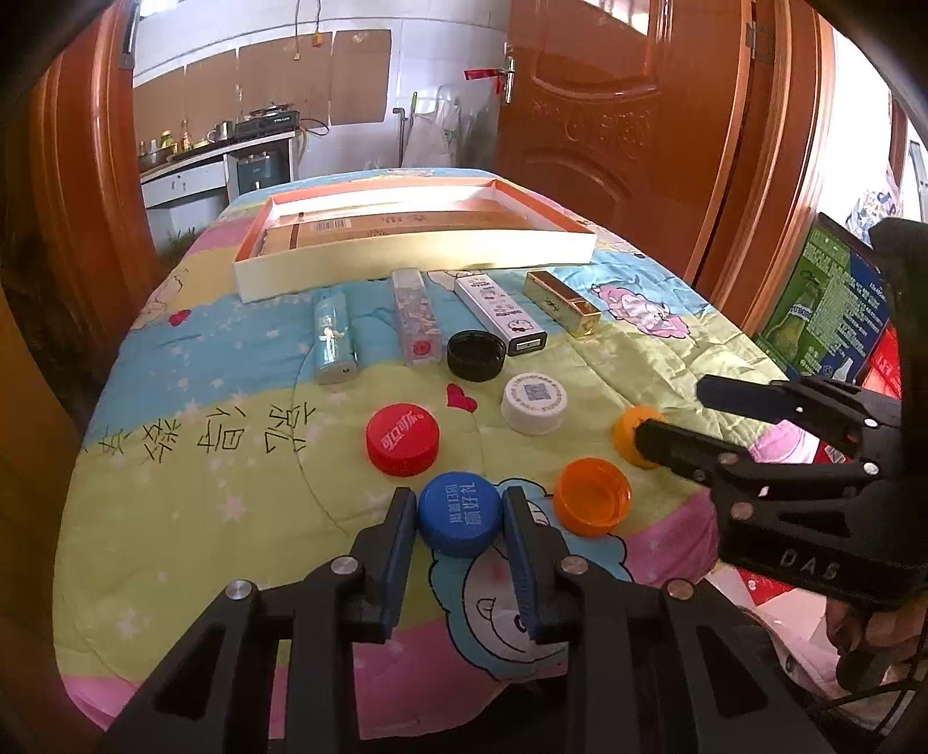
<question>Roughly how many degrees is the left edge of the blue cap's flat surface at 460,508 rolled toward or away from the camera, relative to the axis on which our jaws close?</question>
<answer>2 degrees toward the camera</answer>
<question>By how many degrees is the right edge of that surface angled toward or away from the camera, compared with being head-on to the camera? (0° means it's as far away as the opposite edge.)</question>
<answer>3 degrees away from the camera</answer>
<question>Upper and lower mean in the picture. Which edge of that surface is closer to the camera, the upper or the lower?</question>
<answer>the lower edge</answer>
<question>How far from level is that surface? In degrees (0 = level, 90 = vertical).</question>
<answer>6 degrees</answer>
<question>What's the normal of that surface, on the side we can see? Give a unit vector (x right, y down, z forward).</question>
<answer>[0.05, -0.67, -0.74]</answer>
